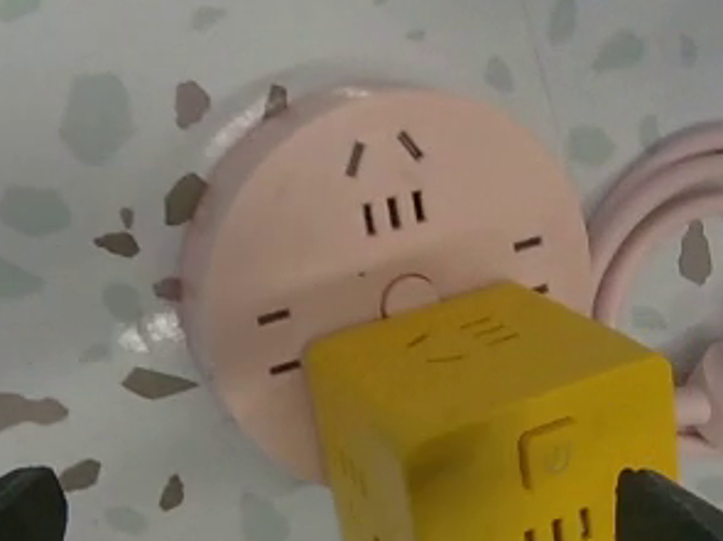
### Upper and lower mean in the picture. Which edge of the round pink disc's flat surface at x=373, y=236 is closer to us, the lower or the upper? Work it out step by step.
Normal (right, down, forward): x=0.33, y=0.20, z=-0.92
Result: Upper

